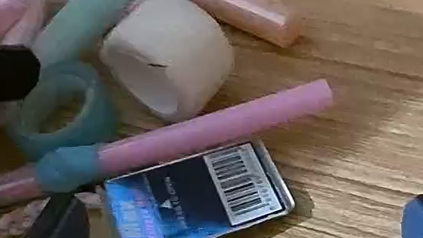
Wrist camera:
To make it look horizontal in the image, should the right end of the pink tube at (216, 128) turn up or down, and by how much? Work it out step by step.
Ends: right (332, 91); left (100, 164)
Result: turn it down by 17°
